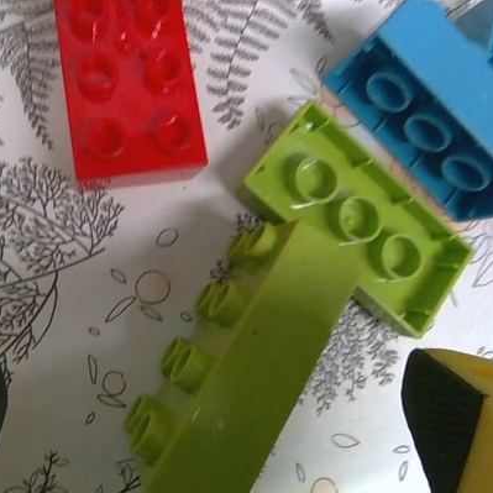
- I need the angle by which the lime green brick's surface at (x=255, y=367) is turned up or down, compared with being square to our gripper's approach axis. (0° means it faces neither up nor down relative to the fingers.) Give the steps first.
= Normal (right, down, forward): (0.32, -0.03, -0.95)
Fingers: (-0.09, -0.53, 0.85)
Result: 33° up.
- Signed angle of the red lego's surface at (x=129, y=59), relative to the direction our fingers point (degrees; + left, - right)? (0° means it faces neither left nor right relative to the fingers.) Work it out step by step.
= Normal (right, down, forward): (0.33, -0.05, -0.94)
Fingers: (-0.09, -0.53, 0.85)
Result: -17
